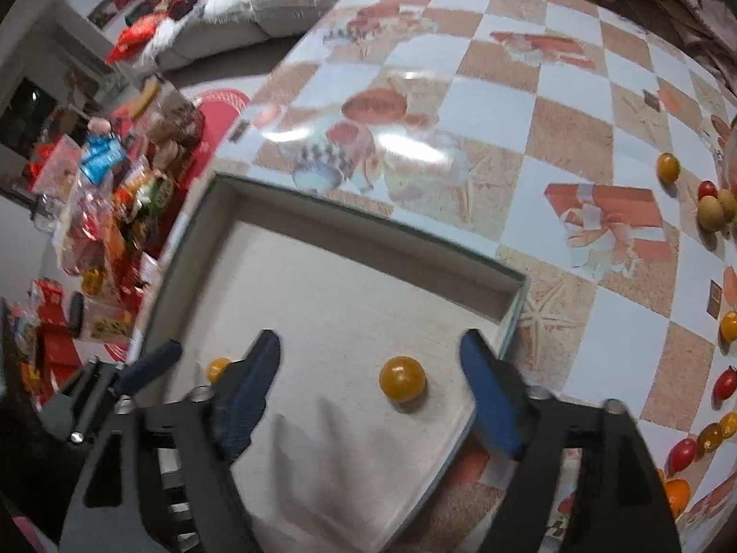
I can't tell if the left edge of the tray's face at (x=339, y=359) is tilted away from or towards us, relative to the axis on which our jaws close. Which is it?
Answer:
away
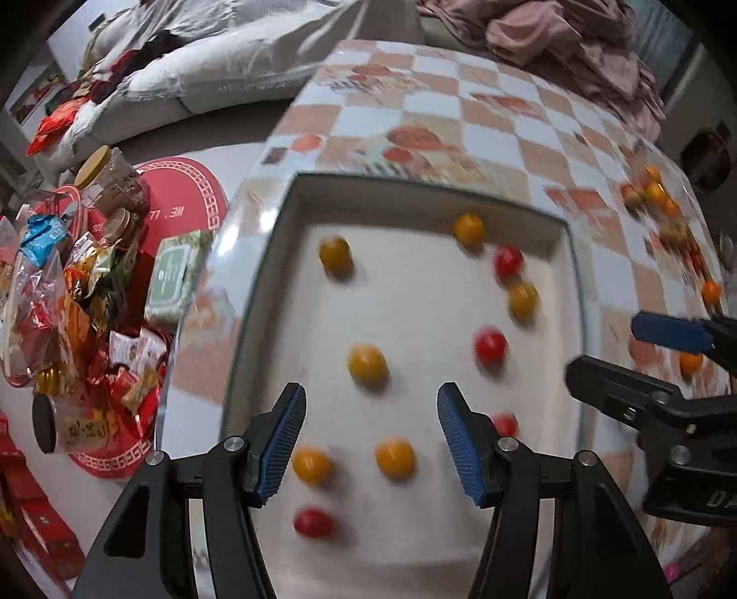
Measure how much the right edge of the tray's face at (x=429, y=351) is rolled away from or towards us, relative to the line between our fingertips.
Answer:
1 degree towards
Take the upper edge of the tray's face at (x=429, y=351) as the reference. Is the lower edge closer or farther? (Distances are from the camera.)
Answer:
closer
